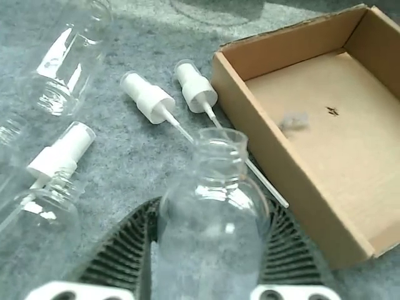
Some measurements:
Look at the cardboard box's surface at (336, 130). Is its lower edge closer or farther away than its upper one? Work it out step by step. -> Normal (right, down, forward): x=0.05, y=-0.49, z=-0.87
Result: Closer.
